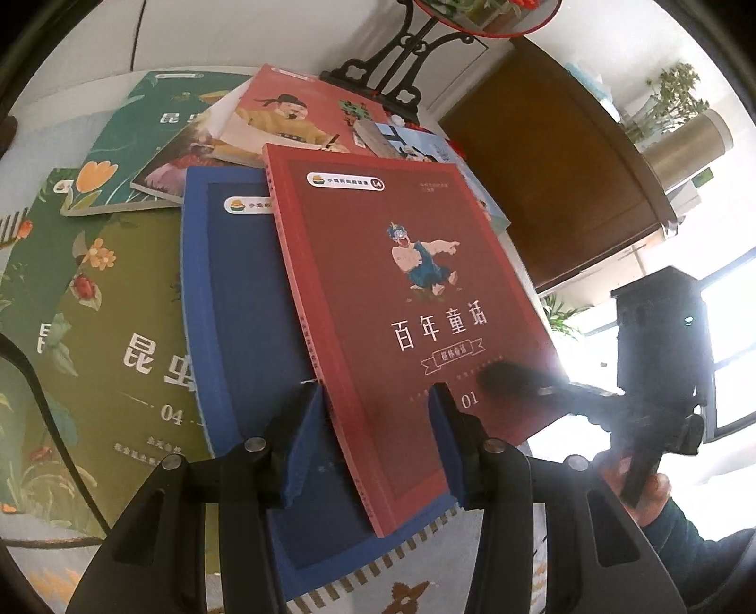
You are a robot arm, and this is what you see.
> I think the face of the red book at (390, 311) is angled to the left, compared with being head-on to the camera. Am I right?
No.
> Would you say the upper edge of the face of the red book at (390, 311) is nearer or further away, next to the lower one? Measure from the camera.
Further away.
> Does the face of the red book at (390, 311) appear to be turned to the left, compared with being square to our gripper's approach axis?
No.
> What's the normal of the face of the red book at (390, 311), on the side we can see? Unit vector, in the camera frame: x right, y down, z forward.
[0.42, -0.34, -0.84]
